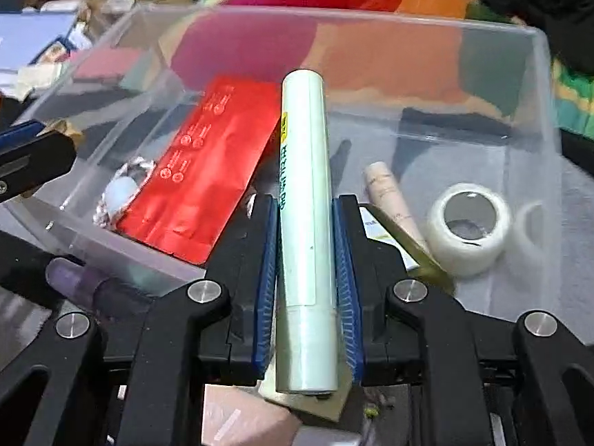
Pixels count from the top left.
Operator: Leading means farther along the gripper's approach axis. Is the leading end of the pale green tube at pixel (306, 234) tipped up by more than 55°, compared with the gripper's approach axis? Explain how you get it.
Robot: Ends: upper (304, 69); lower (308, 396)
Axis, lower to upper (right, down, forward): (0.00, -0.90, 0.43)
Fingers: (0.00, -0.51, 0.86)
Result: no
